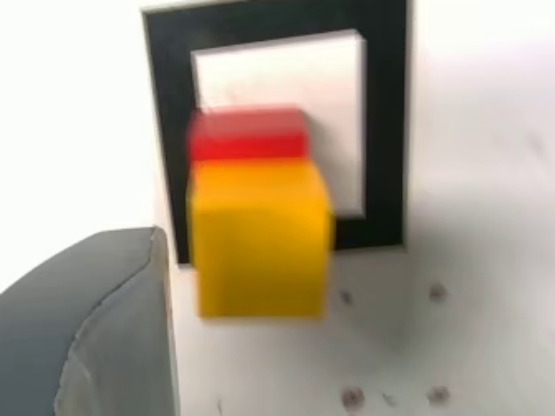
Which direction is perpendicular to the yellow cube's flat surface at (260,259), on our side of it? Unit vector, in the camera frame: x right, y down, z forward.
[0.07, 0.31, -0.95]
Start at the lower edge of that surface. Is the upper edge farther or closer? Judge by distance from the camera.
Closer
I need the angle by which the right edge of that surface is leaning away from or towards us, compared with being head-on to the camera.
3 degrees away from us
